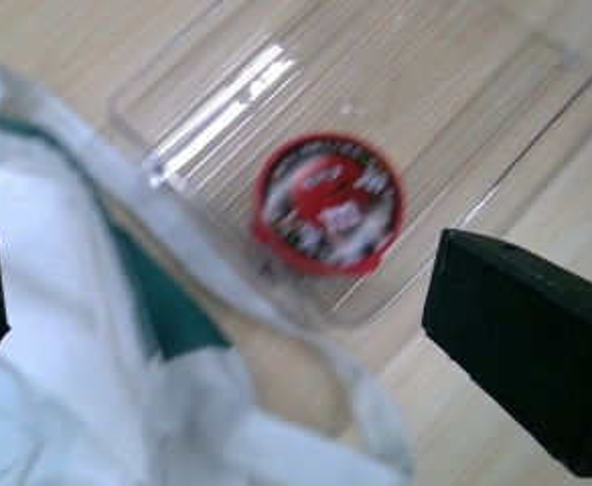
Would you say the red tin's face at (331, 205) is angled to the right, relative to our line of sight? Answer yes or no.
yes
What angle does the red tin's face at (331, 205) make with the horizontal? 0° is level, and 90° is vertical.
5°
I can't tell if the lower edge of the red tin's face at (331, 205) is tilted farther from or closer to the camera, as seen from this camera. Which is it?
closer
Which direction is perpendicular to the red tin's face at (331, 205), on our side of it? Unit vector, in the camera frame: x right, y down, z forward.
(0.09, -0.19, -0.98)
